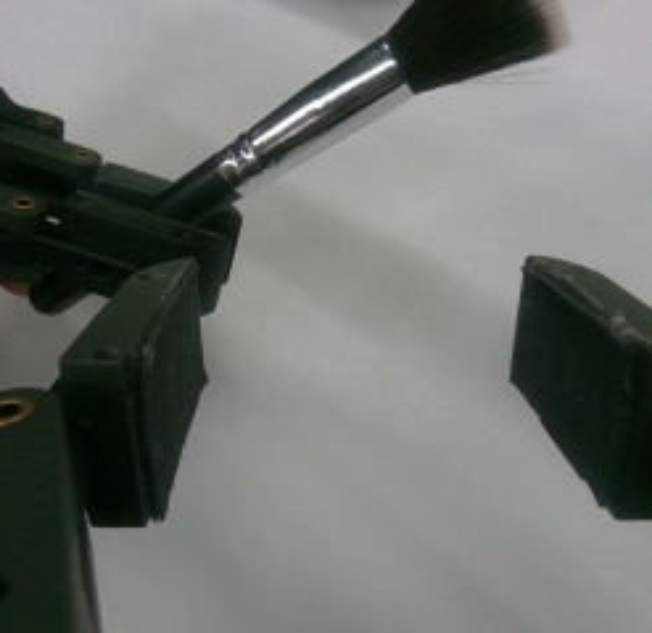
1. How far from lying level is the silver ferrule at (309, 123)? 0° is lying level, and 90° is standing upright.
15°
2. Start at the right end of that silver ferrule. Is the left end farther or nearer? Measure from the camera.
farther
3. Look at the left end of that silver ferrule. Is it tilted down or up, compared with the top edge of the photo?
down
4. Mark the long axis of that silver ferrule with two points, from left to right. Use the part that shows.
(226, 181) and (396, 63)
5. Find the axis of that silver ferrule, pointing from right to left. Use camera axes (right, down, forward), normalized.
(-0.83, 0.46, 0.33)
